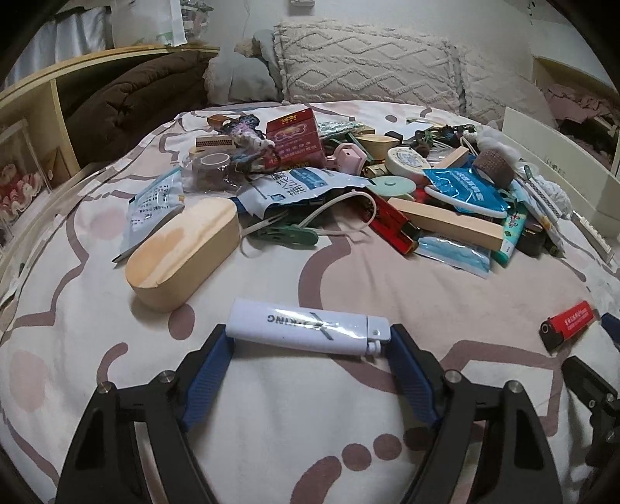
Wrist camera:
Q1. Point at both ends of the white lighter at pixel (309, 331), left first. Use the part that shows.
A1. (227, 317) and (391, 339)

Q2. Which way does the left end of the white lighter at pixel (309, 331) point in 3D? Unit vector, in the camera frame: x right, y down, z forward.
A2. (-0.99, -0.14, 0.02)

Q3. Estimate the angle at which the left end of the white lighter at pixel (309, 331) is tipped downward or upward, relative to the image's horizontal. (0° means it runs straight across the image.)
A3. up by 8 degrees

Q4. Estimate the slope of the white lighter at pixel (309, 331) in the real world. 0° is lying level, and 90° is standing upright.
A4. 2 degrees

